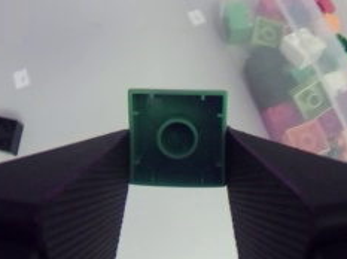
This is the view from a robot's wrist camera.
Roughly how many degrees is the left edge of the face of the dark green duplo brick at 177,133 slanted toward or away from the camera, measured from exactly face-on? Away by 3 deg.
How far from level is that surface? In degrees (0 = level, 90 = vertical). 25 deg.
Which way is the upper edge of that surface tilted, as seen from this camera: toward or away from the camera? Toward.
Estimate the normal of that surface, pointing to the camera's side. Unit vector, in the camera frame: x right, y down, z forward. x=-0.06, y=0.15, z=-0.99
